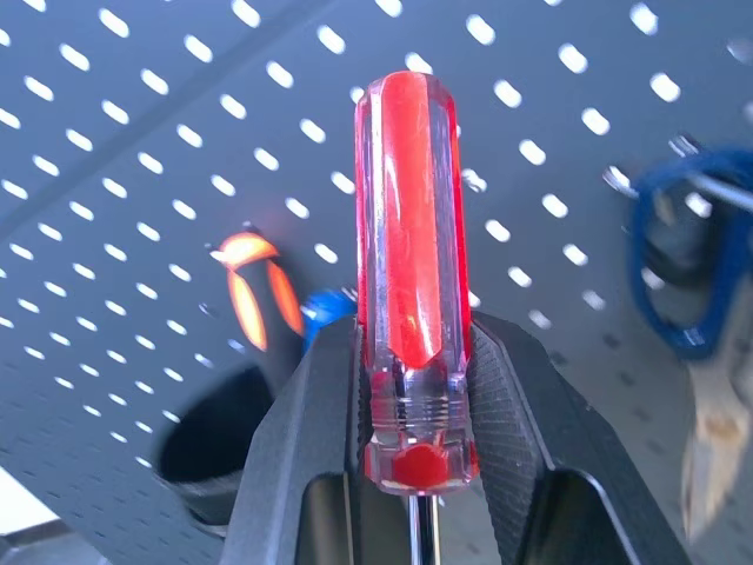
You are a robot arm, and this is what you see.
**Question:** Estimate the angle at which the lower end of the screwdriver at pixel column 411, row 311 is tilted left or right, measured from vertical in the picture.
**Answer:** 4° right

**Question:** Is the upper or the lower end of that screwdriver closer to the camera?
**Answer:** lower

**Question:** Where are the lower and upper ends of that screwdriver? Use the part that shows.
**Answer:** column 428, row 564 and column 395, row 72

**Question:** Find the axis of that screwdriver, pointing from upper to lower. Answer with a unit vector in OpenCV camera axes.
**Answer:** x=0.05, y=0.98, z=-0.18

